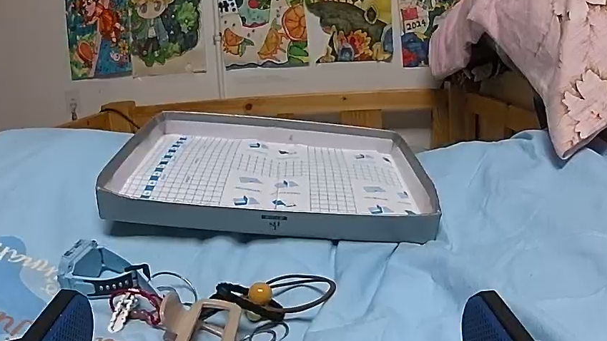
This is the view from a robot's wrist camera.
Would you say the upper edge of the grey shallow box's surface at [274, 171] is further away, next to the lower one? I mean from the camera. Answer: Yes.
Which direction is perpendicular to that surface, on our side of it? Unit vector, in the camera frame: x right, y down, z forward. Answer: x=0.07, y=-0.88, z=-0.47
